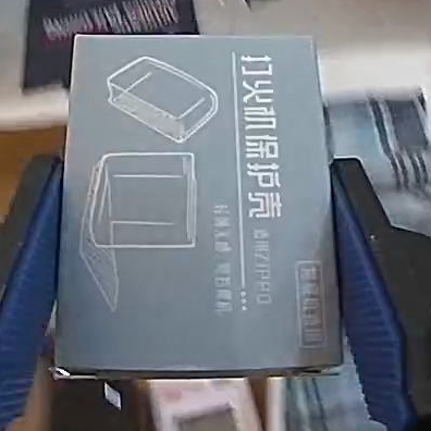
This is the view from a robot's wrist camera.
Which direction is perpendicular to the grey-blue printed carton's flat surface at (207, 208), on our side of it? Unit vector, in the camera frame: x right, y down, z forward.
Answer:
x=0.00, y=-0.26, z=-0.97
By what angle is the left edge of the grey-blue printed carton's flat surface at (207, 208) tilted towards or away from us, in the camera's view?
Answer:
0 degrees
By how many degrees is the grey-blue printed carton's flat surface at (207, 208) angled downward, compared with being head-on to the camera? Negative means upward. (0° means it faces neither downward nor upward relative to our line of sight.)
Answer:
-15
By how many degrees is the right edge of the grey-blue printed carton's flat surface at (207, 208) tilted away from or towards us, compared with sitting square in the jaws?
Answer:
Towards by 2 degrees
